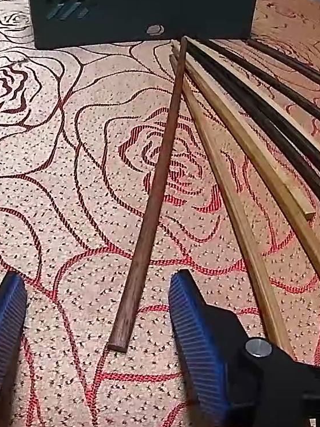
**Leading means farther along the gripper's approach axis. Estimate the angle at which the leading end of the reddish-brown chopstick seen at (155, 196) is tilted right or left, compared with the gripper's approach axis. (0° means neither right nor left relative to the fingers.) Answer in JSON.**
{"direction": "right", "degrees": 19}

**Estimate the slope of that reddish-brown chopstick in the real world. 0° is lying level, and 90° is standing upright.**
1°

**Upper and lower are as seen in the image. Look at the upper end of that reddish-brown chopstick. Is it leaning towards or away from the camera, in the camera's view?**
away

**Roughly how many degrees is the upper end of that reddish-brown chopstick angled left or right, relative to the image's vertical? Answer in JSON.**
{"direction": "right", "degrees": 13}

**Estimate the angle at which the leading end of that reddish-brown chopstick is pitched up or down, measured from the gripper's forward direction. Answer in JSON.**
{"direction": "up", "degrees": 33}

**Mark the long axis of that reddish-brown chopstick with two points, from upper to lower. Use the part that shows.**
(186, 39) and (116, 352)

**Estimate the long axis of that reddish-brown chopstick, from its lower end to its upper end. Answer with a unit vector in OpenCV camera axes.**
(0.16, -0.75, 0.65)

